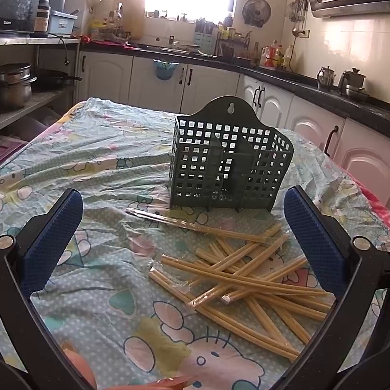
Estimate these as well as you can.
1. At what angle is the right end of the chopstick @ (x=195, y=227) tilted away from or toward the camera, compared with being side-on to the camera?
5 degrees toward
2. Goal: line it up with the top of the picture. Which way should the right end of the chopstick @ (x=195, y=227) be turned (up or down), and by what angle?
turn it 12 degrees up
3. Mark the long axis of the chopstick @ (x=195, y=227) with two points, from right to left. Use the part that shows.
(x=265, y=239) and (x=125, y=209)
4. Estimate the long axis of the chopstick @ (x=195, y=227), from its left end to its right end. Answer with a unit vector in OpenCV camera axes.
x=0.97, y=0.21, z=-0.10
